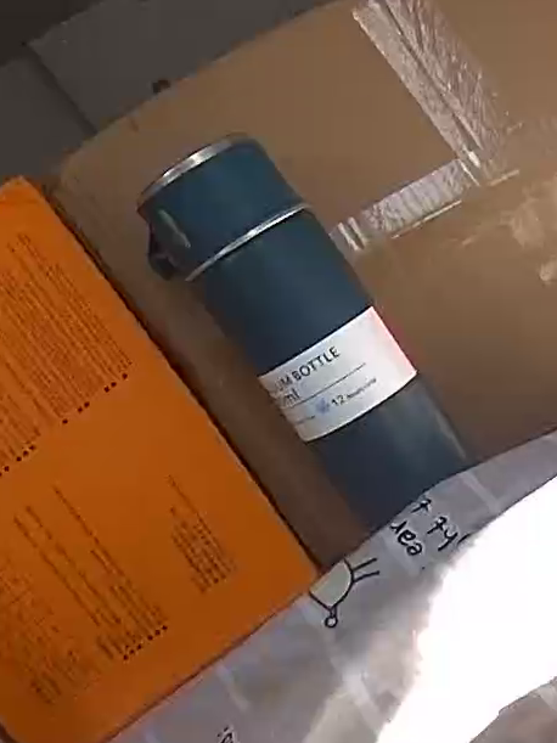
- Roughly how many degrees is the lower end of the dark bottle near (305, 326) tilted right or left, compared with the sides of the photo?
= right by 34°
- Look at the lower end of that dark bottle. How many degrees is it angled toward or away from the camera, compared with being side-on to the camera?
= away from the camera by 2°
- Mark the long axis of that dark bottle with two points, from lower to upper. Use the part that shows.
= (420, 500) and (185, 158)
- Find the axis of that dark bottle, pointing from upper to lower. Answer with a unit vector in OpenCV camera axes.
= [0.55, 0.83, 0.06]
